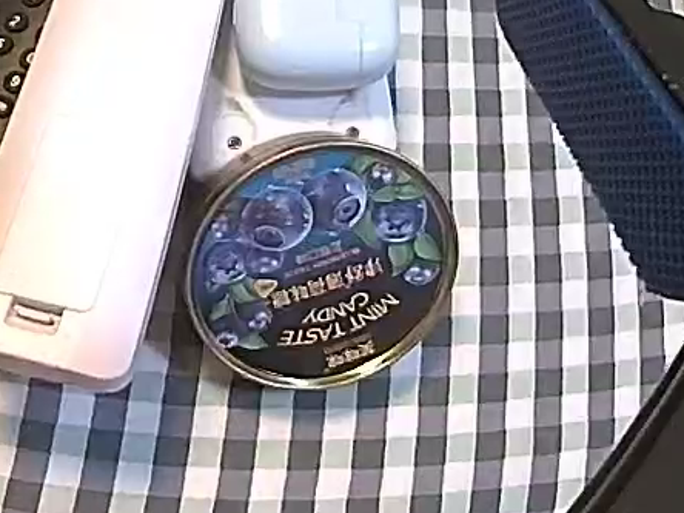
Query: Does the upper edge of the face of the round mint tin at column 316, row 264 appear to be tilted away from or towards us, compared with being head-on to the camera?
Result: towards
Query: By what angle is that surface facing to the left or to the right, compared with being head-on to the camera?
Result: right by 12°
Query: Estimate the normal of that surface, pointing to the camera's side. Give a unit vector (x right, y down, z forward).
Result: (0.23, 0.25, -0.94)
